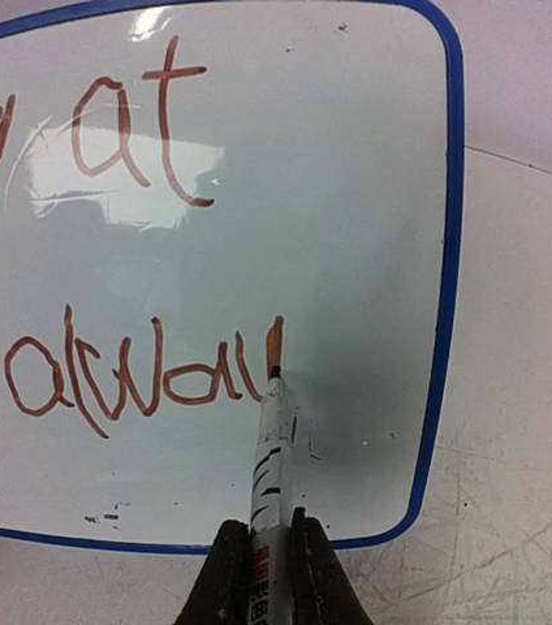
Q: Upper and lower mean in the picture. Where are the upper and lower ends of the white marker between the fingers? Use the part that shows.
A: (276,367) and (267,624)
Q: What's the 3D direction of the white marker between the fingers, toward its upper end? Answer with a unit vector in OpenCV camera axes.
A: (0.01, -0.33, 0.94)
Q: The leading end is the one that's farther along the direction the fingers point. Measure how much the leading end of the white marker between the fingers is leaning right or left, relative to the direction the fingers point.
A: 2 deg right.
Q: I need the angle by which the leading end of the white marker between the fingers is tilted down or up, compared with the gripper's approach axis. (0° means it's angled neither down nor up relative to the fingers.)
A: 6 deg down.
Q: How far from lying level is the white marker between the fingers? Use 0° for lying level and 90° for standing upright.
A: 32 deg.
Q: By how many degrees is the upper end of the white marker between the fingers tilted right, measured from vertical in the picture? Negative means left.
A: 2
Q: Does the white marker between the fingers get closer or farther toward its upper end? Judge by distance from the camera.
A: Farther.
